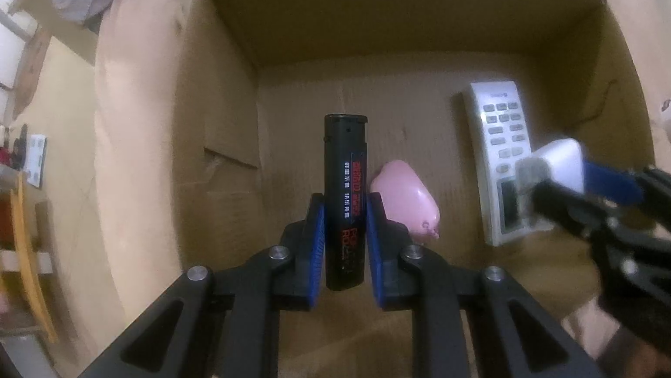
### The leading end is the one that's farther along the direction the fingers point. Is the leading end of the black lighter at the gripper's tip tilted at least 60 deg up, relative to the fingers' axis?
yes

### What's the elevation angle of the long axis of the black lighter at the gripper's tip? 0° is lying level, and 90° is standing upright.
14 deg

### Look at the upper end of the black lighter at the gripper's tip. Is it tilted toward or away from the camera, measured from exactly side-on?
toward the camera

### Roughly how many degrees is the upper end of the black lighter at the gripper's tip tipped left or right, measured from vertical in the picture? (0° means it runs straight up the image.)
left by 1 deg

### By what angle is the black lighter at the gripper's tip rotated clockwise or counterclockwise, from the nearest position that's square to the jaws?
counterclockwise by 2 deg

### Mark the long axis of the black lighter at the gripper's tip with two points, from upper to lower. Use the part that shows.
342,113 and 347,291

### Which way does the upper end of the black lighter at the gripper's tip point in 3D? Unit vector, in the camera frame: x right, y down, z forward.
[-0.03, -0.98, -0.19]

